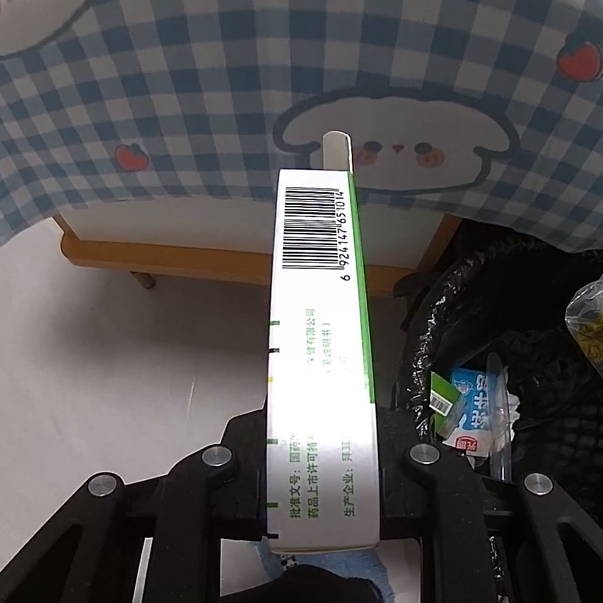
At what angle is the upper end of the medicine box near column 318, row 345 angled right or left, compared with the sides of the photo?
2 degrees left
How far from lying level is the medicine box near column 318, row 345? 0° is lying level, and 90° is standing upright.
6 degrees
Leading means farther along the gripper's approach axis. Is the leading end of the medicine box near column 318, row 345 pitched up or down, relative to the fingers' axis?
Up
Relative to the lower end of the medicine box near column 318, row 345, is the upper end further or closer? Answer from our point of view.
Further
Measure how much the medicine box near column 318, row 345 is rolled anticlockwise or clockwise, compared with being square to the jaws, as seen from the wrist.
2 degrees anticlockwise
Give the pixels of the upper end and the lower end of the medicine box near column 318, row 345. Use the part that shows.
column 311, row 133 and column 325, row 555
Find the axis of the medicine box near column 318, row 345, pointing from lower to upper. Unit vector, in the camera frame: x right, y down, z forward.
[-0.01, -0.89, 0.46]
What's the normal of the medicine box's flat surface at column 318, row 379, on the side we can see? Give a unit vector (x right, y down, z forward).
[0.02, -0.46, -0.89]
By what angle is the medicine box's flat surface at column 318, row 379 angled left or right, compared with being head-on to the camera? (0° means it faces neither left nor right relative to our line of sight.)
3 degrees right
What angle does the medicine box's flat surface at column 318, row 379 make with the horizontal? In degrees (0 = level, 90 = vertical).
6 degrees
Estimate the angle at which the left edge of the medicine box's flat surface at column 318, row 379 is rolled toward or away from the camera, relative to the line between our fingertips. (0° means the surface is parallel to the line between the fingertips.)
2 degrees toward the camera
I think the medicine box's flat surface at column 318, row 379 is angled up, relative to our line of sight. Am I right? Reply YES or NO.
YES
